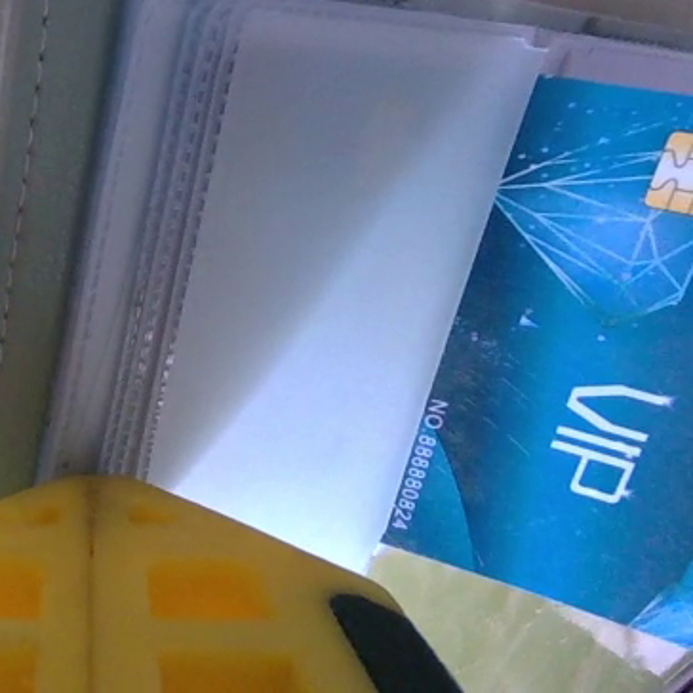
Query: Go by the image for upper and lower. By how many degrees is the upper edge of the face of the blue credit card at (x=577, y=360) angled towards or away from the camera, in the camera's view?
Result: towards the camera by 23 degrees
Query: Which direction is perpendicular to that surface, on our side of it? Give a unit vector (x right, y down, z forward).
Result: (-0.06, 0.38, -0.92)
